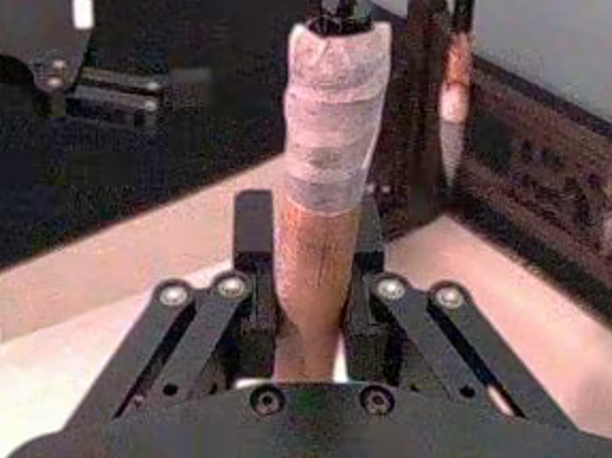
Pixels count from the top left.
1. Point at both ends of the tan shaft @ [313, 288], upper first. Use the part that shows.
[324, 199] and [301, 384]
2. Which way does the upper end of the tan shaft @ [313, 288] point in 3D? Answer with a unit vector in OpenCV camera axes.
(0.08, -0.68, -0.73)
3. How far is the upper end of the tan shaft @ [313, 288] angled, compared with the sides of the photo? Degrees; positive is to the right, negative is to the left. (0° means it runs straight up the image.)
7
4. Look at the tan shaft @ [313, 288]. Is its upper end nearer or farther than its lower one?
Nearer
